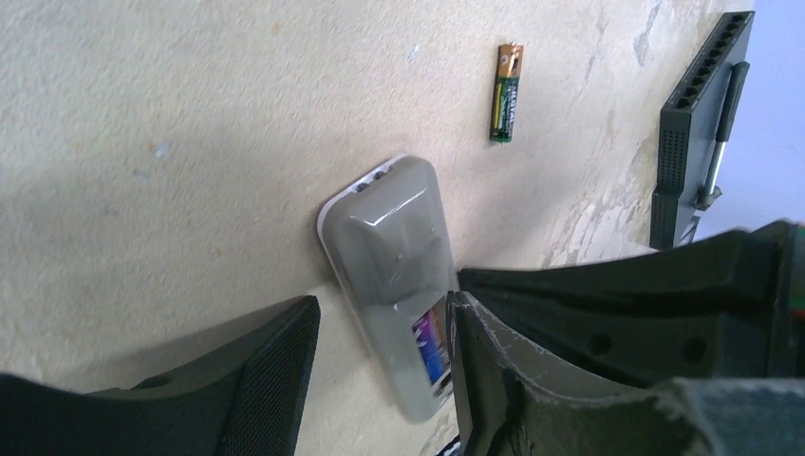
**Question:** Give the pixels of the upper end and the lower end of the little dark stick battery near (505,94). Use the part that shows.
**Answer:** (511,44) and (500,142)

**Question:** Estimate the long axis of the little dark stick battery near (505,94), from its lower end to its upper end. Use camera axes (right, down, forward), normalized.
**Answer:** [0.03, -0.93, -0.37]

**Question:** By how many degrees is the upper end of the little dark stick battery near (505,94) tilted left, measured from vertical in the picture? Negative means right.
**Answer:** -6

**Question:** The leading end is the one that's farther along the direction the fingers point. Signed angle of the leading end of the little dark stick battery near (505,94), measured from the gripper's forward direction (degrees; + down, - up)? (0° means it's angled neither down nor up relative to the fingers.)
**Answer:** -64

